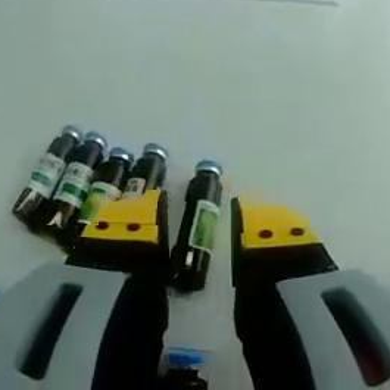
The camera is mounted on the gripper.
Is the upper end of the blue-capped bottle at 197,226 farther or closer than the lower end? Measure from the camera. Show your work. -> Ends: upper 209,160; lower 184,290
Axis, lower to upper (right, down, forward): x=0.17, y=-0.88, z=0.44
Result: Farther
